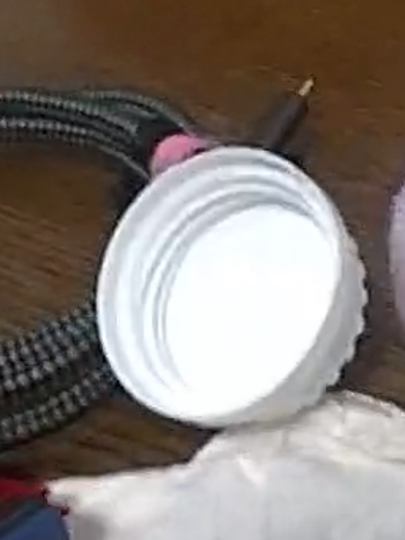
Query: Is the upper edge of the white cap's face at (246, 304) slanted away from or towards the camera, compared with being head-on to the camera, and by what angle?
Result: away from the camera by 17°
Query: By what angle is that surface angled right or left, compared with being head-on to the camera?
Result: left by 26°
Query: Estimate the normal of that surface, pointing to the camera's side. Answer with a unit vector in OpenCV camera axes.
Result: [-0.45, -0.29, -0.85]
